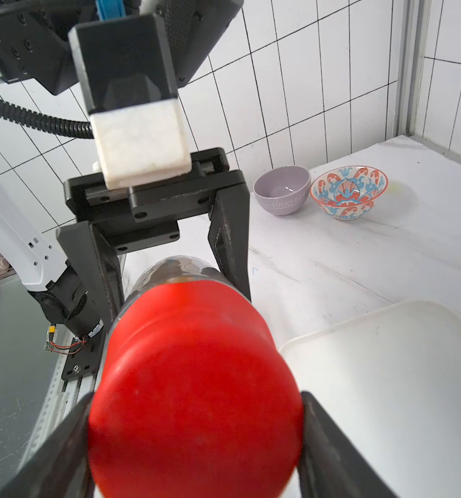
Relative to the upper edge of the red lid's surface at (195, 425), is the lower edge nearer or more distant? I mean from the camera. more distant
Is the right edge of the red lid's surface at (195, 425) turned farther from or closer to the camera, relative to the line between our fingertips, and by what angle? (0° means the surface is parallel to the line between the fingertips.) farther by 6°
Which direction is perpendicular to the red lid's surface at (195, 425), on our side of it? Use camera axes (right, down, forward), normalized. (0.22, 0.11, -0.97)
